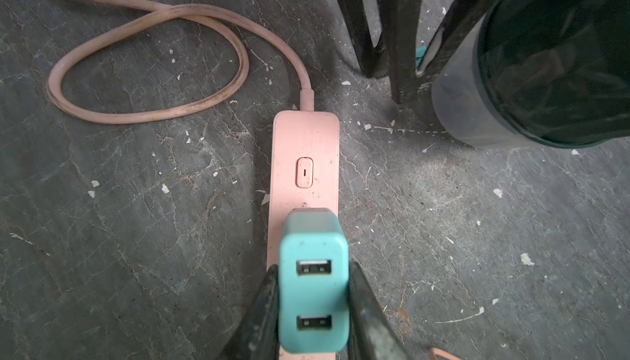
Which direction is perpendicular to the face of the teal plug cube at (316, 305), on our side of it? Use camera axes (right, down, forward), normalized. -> (0.08, 0.04, -1.00)
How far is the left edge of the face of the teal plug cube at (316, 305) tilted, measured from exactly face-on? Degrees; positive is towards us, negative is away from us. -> 6
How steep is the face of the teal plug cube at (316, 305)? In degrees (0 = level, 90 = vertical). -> 3°
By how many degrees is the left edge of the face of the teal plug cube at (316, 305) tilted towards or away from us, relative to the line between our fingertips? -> Towards by 5°
